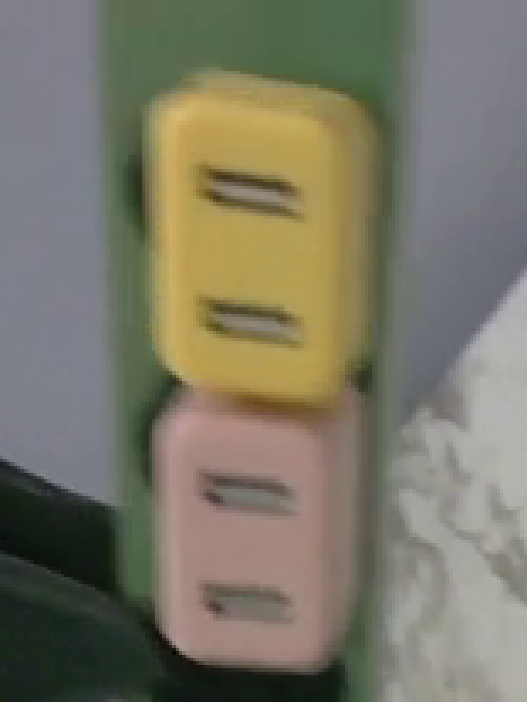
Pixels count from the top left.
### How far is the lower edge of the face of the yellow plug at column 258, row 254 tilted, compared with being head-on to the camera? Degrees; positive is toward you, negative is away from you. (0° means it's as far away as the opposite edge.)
-7

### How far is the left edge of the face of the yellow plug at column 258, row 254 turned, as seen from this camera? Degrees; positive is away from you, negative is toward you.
10

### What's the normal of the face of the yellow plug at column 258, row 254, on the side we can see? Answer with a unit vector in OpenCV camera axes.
[-0.18, 0.17, -0.97]

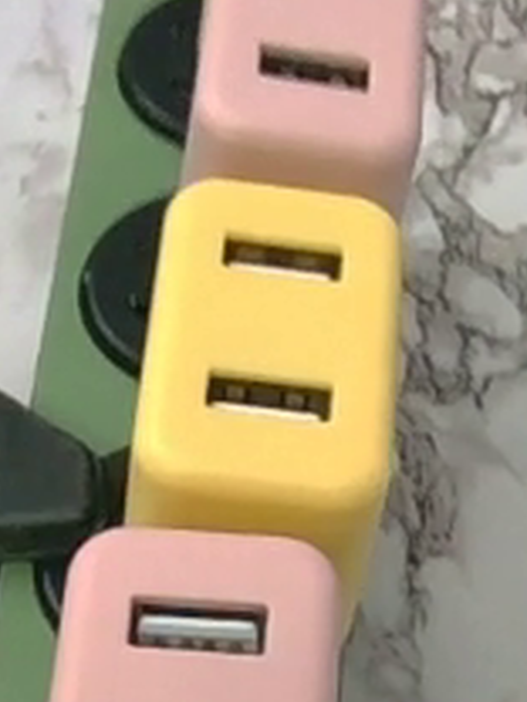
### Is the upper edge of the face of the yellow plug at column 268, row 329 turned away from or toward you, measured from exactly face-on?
Away from me

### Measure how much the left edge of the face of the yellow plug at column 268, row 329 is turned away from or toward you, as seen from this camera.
Toward me by 5°

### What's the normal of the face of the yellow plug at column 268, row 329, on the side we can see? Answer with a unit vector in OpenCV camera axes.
[0.07, -0.59, -0.81]

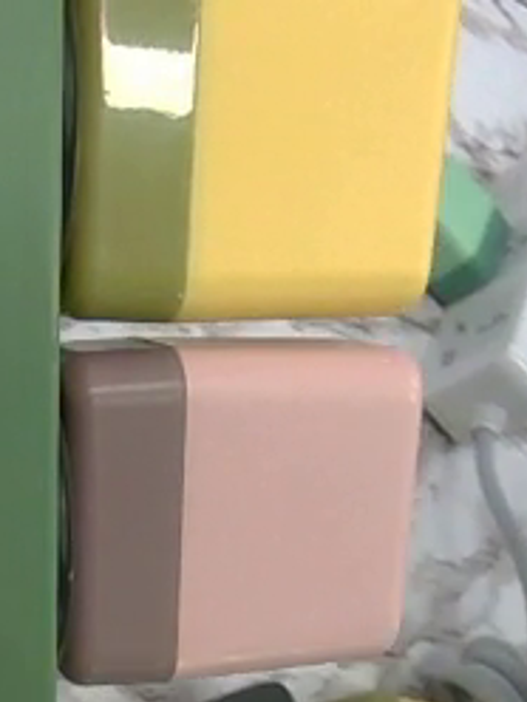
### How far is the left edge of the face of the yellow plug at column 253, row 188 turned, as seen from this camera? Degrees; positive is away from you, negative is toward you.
-25

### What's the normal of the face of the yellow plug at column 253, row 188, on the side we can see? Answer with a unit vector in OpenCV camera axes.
[0.43, 0.10, -0.90]

